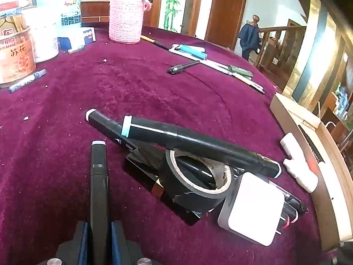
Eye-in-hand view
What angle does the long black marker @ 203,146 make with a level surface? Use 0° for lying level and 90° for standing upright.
2 degrees.

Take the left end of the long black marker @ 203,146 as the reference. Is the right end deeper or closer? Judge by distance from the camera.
Deeper.

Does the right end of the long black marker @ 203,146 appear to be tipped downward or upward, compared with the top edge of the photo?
Downward.

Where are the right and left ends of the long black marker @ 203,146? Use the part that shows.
280,173 and 122,125

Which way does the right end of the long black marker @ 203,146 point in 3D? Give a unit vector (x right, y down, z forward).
(0.94, 0.23, 0.26)

